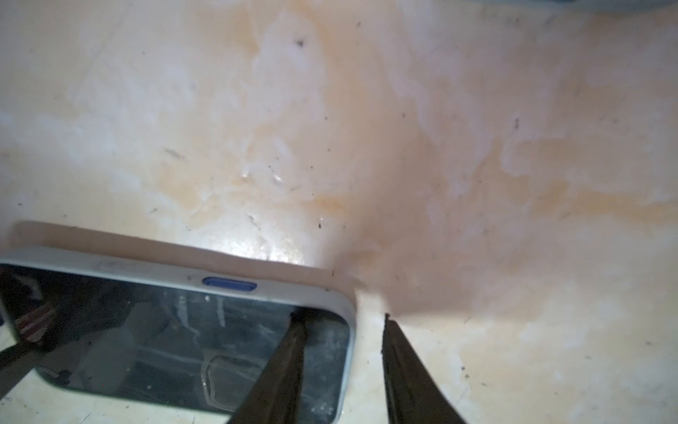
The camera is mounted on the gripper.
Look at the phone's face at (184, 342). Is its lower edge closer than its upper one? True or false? false
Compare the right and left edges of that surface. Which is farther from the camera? the left edge
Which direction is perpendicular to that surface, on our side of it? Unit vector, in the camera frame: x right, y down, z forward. x=-0.07, y=0.37, z=-0.92
